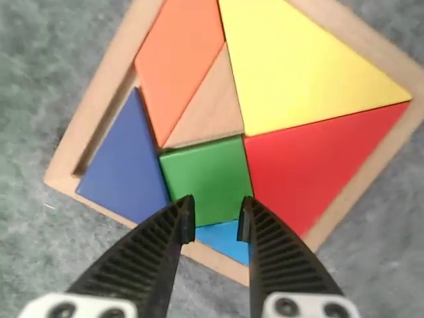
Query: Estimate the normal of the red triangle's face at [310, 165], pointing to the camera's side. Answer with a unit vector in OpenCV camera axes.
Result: x=0.04, y=0.32, z=-0.95
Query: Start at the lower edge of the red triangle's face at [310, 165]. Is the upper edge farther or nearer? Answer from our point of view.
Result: Nearer.
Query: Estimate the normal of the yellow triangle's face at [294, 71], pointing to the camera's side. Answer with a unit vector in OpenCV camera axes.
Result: x=0.03, y=0.28, z=-0.96
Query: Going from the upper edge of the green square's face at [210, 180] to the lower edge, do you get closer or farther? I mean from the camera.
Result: Farther.
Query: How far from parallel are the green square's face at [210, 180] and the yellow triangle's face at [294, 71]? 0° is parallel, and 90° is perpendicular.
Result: 2 deg.
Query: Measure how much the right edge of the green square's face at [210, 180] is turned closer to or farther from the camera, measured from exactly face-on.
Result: 1 deg closer to the camera.
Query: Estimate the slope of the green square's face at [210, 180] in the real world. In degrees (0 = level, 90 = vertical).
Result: 2 deg.
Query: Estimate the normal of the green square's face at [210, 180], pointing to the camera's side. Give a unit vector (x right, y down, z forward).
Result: x=0.00, y=0.28, z=-0.96
